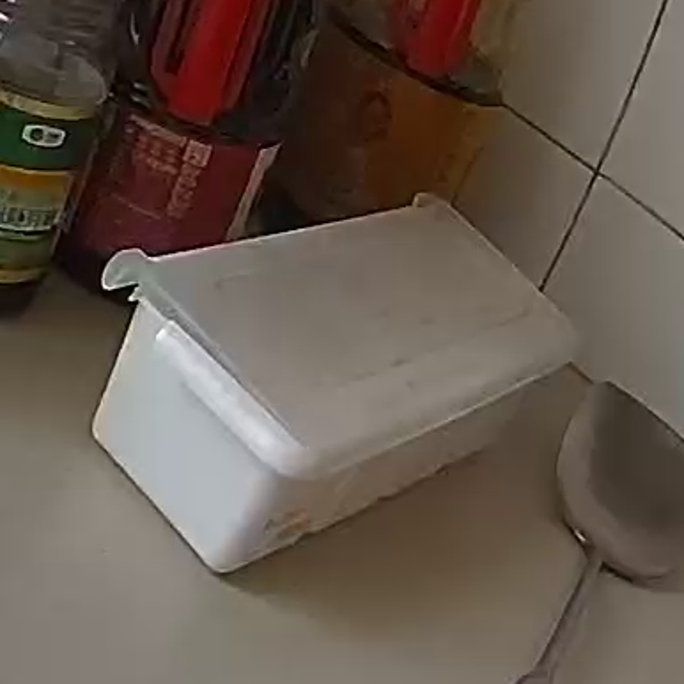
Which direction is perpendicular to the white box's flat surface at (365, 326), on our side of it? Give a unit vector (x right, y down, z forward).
(0.46, -0.77, -0.45)
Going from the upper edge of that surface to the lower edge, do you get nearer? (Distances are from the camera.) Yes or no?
Yes.
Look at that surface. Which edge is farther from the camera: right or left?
Right.
